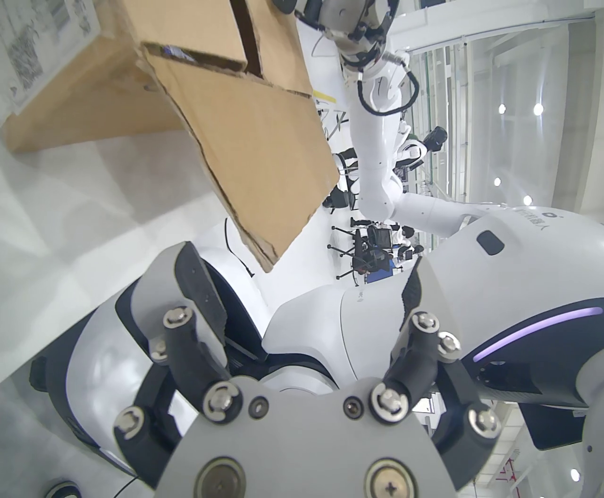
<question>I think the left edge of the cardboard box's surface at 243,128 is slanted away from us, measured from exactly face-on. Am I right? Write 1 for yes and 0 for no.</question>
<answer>0</answer>
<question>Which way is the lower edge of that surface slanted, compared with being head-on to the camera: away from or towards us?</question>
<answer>towards</answer>
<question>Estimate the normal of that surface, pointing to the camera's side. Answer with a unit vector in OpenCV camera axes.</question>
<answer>[0.88, -0.21, -0.43]</answer>
